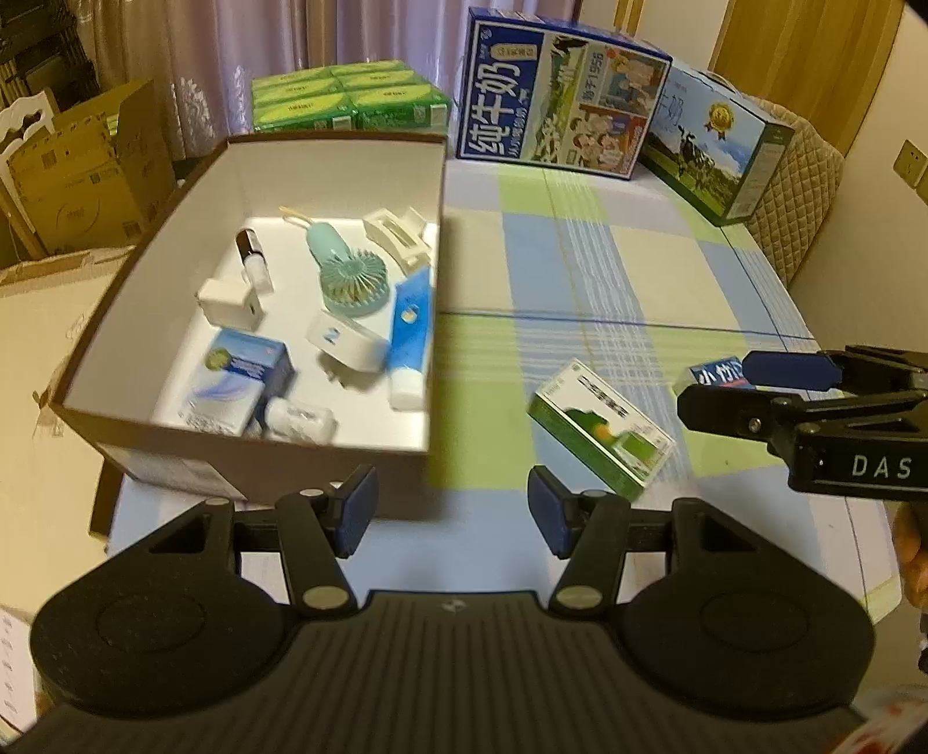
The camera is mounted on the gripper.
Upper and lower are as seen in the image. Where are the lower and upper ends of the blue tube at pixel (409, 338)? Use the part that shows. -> (404, 410) and (416, 265)
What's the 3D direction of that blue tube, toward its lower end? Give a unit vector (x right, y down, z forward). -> x=0.02, y=0.79, z=-0.61
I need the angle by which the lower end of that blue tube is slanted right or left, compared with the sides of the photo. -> left by 5 degrees
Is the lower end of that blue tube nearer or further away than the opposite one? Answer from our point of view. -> nearer
